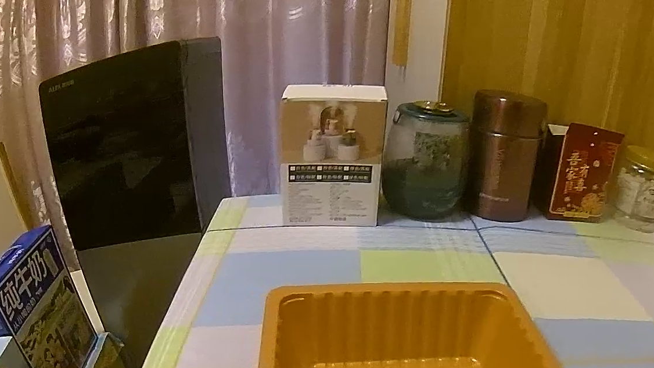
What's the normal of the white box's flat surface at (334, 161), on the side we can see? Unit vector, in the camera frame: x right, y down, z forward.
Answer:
(-0.04, 0.34, -0.94)
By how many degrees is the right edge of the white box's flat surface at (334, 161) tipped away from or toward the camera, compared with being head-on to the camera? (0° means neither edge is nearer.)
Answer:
1 degree toward.
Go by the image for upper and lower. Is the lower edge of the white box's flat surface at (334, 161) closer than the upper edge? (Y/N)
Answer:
N
